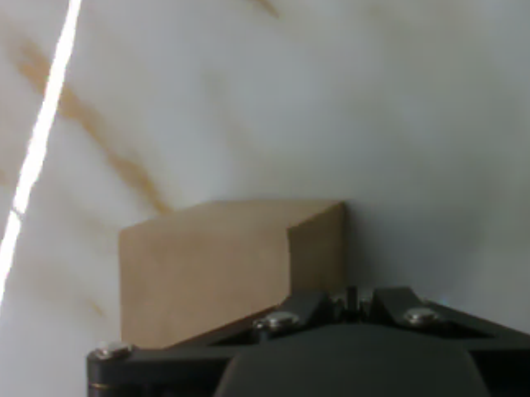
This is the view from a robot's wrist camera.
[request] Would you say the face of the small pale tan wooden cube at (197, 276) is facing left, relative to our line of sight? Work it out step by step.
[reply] Normal (right, down, forward): (-0.38, -0.04, -0.92)
Result: Yes.
